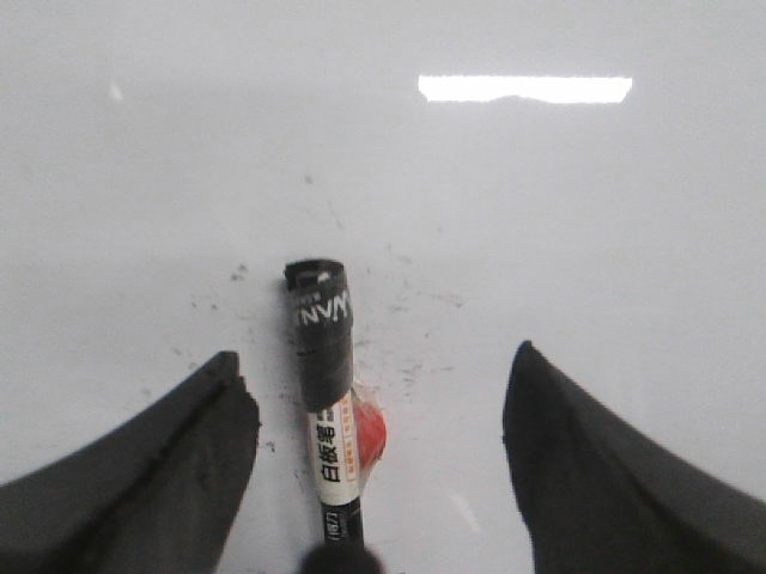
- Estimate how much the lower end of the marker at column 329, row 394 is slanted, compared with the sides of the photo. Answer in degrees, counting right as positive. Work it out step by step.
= Ends: lower column 347, row 546; upper column 313, row 259
Result: 7
